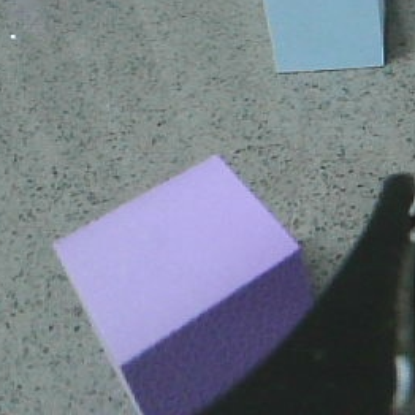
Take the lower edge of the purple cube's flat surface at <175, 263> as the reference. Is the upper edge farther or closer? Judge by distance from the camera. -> Farther.
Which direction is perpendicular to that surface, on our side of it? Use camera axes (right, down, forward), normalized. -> (-0.24, -0.68, -0.70)
